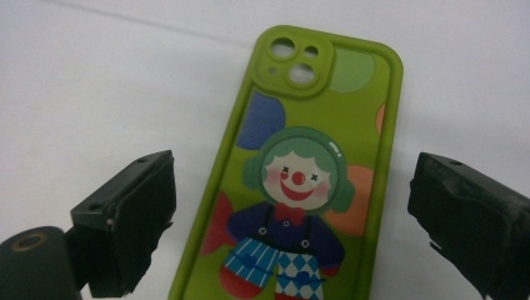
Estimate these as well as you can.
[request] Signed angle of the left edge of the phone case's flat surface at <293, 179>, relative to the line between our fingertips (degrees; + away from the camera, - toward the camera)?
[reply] 3
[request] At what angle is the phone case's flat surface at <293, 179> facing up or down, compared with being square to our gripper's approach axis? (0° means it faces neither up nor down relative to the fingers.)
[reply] 35 deg up
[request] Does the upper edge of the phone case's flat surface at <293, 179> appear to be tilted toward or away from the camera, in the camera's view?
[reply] Away
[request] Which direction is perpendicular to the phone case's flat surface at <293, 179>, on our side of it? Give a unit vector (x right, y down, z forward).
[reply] (-0.05, -0.30, -0.95)
